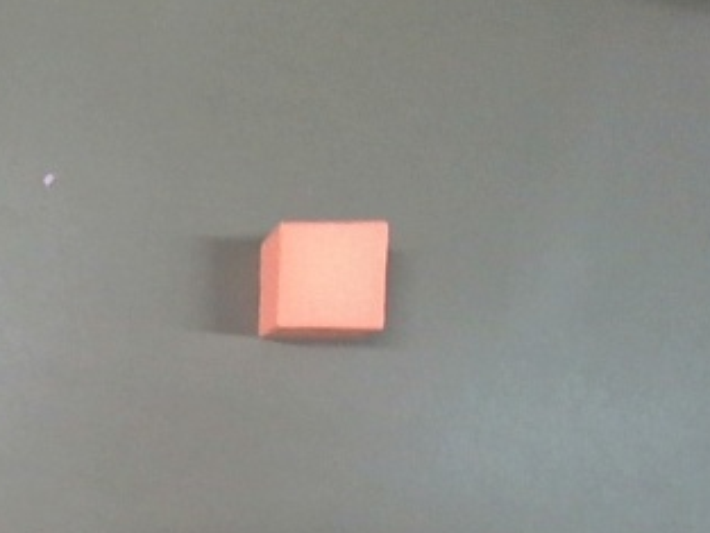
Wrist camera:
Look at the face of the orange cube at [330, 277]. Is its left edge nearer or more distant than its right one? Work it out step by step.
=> Normal (right, down, forward): [0.29, -0.16, -0.94]
Result: nearer
